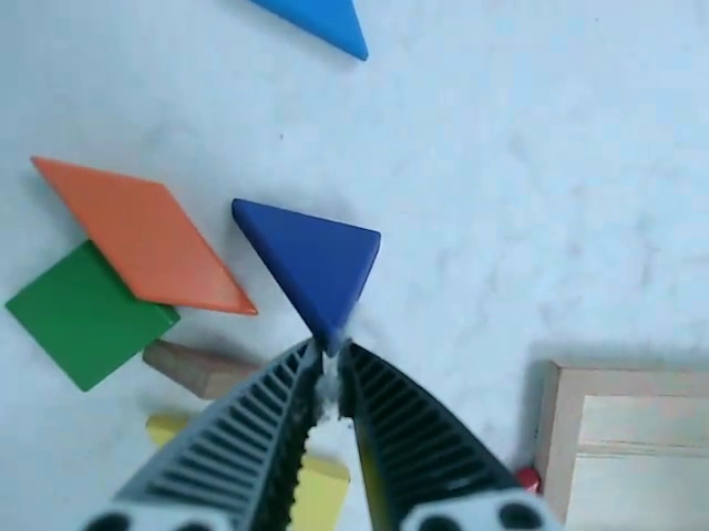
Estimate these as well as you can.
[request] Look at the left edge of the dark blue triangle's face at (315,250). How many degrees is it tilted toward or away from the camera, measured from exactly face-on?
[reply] 9 deg toward the camera
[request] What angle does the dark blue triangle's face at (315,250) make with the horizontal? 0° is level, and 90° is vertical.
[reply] 51 deg
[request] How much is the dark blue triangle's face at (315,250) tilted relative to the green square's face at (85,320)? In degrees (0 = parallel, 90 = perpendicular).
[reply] 51 deg
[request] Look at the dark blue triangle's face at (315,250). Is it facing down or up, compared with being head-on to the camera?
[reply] up
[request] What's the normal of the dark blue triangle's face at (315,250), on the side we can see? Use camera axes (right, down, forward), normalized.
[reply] x=0.17, y=-0.66, z=-0.73
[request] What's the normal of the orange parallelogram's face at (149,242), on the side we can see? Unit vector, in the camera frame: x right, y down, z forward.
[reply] x=0.38, y=-0.10, z=-0.92
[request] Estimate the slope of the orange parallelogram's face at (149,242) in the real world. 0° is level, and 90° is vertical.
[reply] 23 deg
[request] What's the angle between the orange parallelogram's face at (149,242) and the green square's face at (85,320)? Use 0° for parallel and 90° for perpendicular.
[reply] 24 deg
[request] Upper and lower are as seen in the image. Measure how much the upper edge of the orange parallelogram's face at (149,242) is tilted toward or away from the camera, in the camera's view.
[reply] 8 deg away from the camera
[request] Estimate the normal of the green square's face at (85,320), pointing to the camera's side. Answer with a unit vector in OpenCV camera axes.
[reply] x=0.06, y=0.15, z=-0.99
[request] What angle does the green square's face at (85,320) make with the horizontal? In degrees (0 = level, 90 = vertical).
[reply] 1 deg
